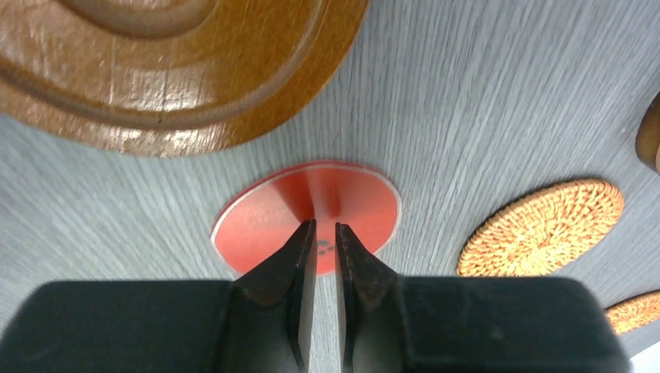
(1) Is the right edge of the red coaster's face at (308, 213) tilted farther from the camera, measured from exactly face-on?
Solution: yep
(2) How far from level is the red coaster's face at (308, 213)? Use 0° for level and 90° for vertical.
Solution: 0°
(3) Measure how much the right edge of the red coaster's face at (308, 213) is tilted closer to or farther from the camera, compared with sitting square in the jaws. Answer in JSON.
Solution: {"direction": "farther", "degrees": 11}
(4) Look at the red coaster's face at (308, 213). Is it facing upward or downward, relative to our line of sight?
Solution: down
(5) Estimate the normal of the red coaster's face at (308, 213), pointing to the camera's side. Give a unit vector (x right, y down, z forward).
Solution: [0.19, 0.67, -0.71]
